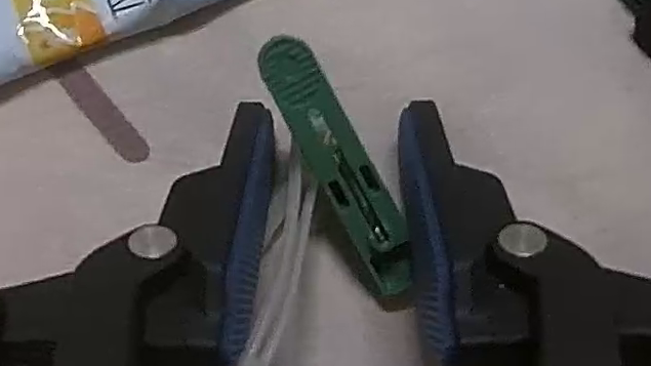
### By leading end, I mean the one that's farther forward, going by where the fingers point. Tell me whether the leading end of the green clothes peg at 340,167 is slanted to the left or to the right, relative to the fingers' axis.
Left.

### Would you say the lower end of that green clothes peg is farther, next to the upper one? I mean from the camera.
No.

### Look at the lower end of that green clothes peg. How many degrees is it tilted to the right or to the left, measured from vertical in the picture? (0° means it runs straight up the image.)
Right by 28 degrees.

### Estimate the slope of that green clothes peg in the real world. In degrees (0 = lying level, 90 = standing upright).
2 degrees.

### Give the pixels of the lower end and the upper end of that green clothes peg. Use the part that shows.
411,295 and 273,37

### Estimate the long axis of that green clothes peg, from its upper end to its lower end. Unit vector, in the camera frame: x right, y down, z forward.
[0.44, 0.87, -0.22]

